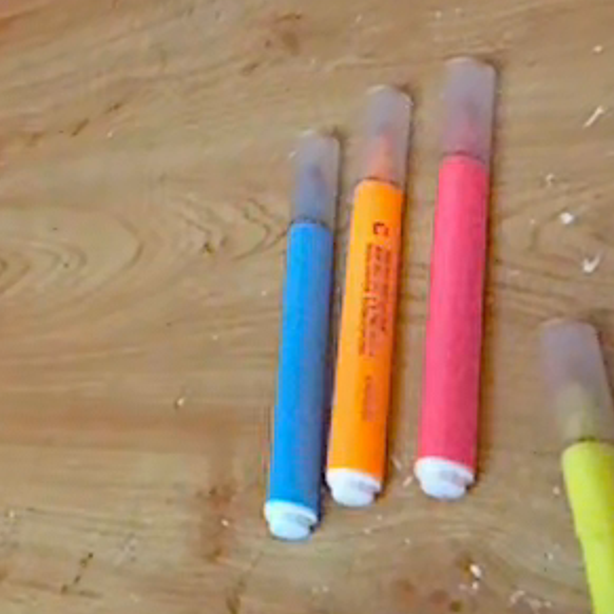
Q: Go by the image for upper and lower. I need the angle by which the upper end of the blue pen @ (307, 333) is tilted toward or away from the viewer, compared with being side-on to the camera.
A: away by 31°
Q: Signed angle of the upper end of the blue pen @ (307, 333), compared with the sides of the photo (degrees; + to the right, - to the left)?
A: 4
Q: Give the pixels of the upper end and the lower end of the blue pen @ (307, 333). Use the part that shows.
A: (319, 131) and (293, 540)
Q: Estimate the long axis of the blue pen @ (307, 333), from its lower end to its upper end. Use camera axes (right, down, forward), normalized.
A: (0.07, -0.85, 0.52)
